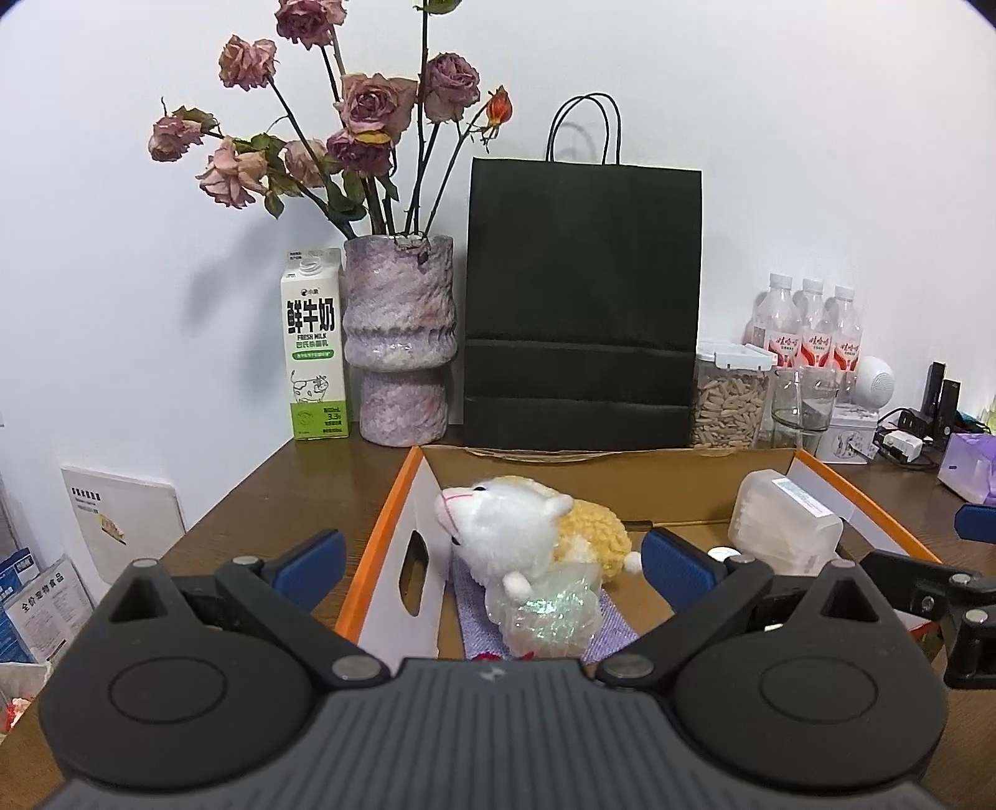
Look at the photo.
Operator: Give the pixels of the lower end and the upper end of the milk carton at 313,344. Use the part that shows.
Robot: 321,440 and 311,248
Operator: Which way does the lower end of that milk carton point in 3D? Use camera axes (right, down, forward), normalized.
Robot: x=-0.02, y=0.96, z=0.26
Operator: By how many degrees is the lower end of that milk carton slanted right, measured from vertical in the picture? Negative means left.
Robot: 3
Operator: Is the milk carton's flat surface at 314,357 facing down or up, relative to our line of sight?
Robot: Down.
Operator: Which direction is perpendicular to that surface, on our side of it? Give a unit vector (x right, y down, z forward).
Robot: x=0.19, y=0.27, z=-0.94
